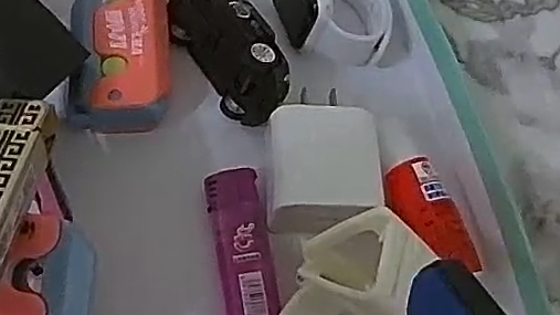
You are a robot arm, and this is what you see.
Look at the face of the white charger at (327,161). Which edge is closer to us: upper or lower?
The lower edge
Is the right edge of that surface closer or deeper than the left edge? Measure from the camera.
Deeper
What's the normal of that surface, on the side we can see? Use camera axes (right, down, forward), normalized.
(0.15, -0.45, -0.88)
